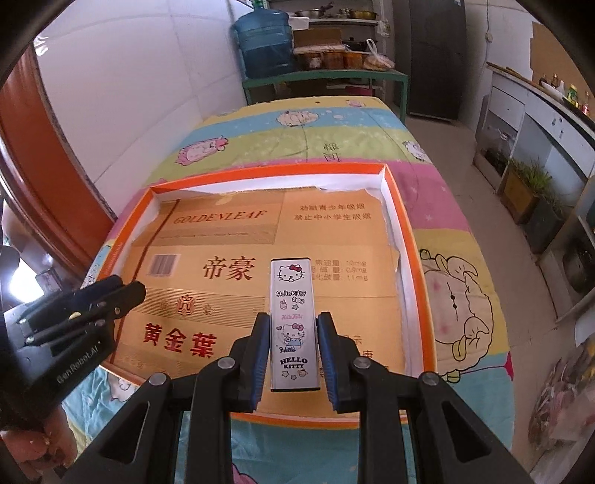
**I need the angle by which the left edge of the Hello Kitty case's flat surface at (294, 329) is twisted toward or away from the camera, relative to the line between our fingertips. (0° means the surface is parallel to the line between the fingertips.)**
Away from the camera by 5 deg.

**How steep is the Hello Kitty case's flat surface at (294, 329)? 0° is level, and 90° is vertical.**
2 deg.

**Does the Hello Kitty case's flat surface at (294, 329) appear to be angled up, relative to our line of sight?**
Yes.

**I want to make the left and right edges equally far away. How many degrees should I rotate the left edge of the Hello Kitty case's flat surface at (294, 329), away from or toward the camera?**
Turn it toward the camera by 6 deg.

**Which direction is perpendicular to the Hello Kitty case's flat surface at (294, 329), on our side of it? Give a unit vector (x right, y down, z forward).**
x=-0.08, y=-0.65, z=-0.75

